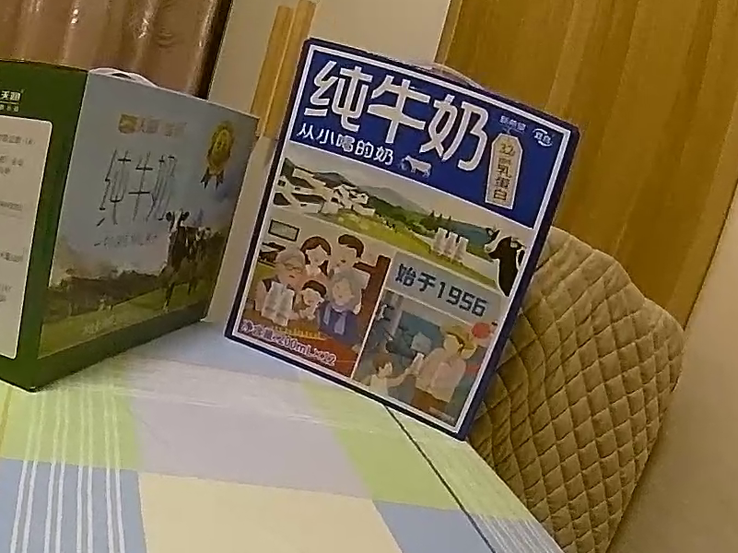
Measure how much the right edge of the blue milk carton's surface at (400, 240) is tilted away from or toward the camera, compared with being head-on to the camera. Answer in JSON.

{"direction": "toward", "degrees": 9}

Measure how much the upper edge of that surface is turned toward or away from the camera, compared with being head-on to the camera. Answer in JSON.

{"direction": "toward", "degrees": 1}

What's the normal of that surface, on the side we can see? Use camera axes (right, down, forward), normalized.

[-0.20, 0.08, -0.98]

